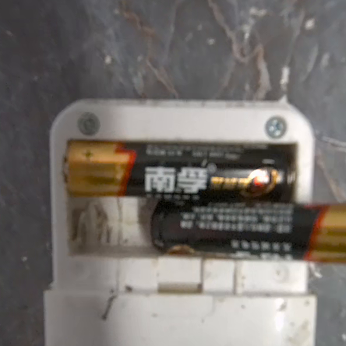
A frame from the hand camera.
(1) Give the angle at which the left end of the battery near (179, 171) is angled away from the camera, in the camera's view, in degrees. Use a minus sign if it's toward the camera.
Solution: -2
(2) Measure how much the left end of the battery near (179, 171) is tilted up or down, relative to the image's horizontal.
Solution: 1 degree up
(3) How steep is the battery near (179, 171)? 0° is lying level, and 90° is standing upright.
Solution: 11 degrees
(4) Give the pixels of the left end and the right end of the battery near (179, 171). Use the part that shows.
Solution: (65, 170) and (295, 173)
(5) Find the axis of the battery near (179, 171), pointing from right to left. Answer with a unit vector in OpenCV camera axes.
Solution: [-1.00, -0.02, -0.02]
